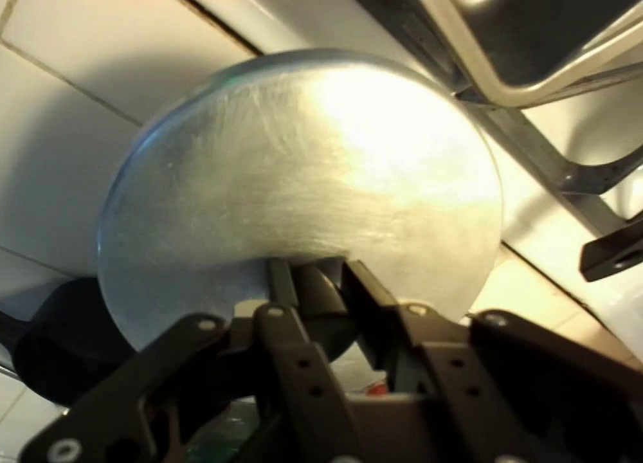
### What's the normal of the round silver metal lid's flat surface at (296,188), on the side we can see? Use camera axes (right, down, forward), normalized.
[0.26, 0.51, -0.82]

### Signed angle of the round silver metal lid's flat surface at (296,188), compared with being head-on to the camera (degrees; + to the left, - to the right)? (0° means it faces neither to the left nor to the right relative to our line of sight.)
-14

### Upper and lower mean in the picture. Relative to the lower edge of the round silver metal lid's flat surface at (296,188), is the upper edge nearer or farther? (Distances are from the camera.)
Nearer.

